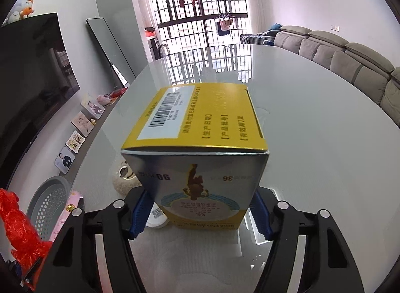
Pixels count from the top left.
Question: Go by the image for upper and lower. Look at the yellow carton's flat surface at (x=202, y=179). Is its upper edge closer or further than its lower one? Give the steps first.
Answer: Normal (right, down, forward): [-0.09, 0.71, -0.70]
Result: Closer

